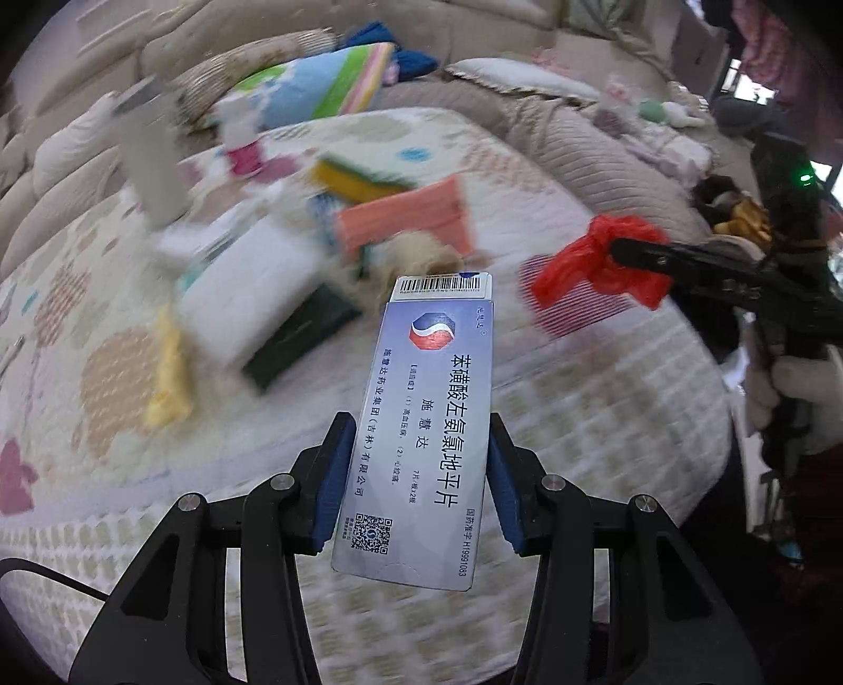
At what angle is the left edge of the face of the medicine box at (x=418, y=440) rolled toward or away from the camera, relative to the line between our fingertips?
9 degrees away.
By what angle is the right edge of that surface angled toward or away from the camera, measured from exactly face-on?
8 degrees toward.
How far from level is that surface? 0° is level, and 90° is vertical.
13 degrees.
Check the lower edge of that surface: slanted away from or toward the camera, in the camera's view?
Toward.
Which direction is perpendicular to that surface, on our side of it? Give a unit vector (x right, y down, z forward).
[-0.12, -0.51, -0.85]
